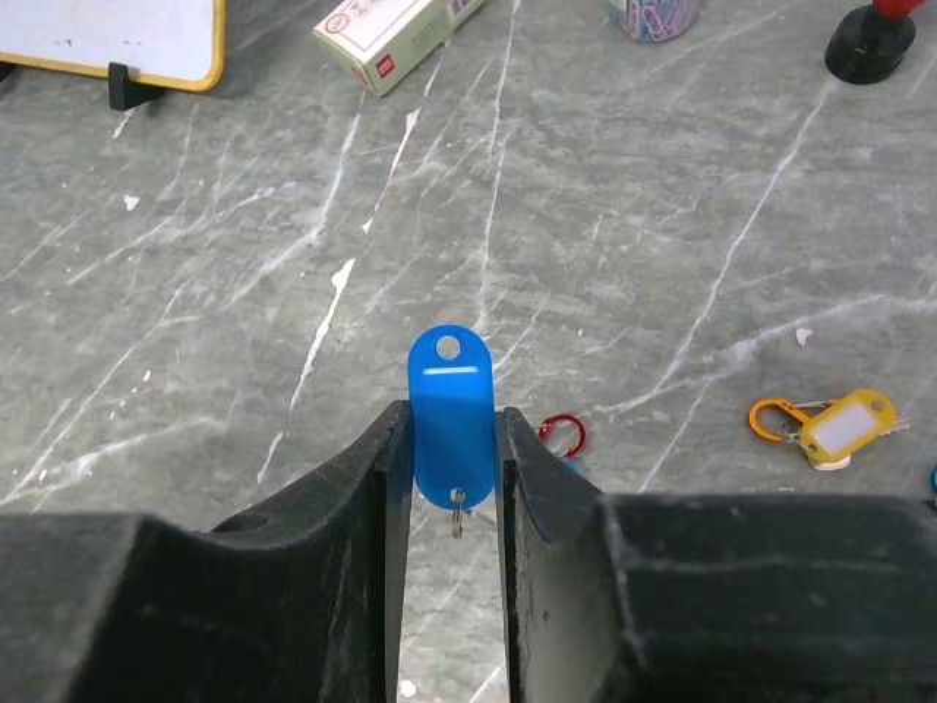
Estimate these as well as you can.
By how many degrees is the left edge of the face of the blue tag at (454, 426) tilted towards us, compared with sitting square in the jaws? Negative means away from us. -2
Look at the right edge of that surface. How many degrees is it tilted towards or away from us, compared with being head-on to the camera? 5° towards.
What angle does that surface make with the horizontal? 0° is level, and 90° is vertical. 25°.
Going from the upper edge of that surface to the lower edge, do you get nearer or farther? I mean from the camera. Farther.
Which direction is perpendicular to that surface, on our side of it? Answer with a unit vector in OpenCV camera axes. (-0.06, 0.09, -0.99)
